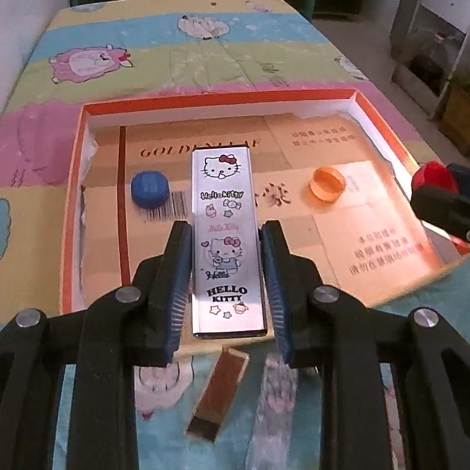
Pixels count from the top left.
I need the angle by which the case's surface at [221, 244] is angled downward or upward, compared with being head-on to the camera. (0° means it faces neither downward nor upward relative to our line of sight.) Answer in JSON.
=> {"direction": "up", "degrees": 20}
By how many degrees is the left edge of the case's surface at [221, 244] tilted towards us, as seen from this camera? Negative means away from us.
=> 1
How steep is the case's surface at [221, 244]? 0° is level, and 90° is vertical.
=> 11 degrees.
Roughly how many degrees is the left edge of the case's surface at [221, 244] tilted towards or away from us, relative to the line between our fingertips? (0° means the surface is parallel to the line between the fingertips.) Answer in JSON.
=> {"direction": "towards", "degrees": 1}
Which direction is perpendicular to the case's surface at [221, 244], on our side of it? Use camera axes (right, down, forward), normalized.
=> [0.06, -0.36, -0.93]
